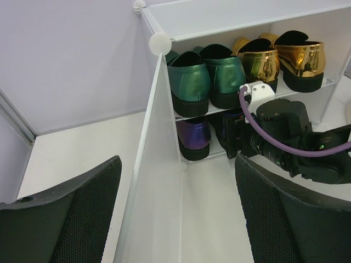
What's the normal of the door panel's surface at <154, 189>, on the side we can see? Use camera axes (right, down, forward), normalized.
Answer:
[0.99, -0.06, -0.10]
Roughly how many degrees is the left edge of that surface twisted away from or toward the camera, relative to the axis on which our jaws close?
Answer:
Toward by 85 degrees.
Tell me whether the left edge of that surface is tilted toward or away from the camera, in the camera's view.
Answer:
Toward.
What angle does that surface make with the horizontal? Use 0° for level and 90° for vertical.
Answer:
90 degrees.
